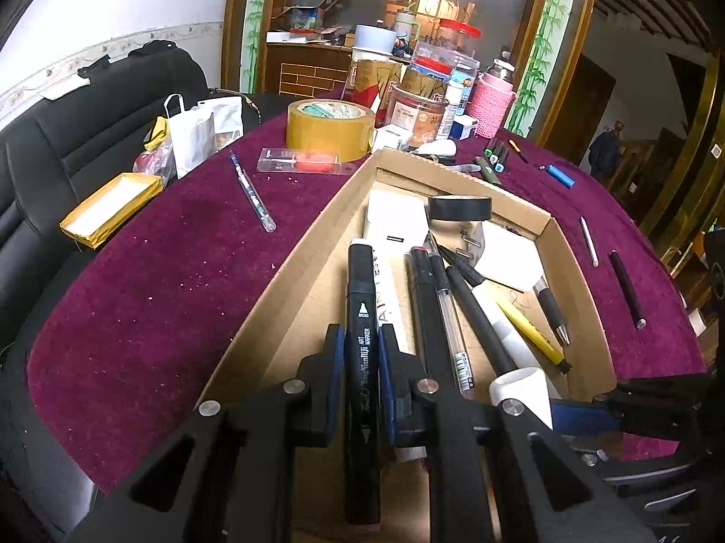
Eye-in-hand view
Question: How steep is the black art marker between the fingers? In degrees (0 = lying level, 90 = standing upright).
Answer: 3°.

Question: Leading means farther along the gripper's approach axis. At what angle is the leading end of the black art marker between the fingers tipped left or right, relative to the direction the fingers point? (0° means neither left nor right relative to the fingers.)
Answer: Left by 1°.

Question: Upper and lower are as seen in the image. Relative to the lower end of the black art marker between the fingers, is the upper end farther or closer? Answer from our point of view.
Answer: Farther.

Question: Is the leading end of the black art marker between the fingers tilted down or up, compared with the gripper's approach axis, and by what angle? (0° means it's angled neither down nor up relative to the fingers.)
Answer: Up by 34°.

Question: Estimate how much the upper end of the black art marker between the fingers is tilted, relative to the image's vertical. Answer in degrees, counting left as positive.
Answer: 1

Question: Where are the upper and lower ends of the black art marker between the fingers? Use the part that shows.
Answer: (359,243) and (365,525)

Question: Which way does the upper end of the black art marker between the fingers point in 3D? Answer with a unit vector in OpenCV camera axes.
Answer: [-0.02, -0.78, 0.62]

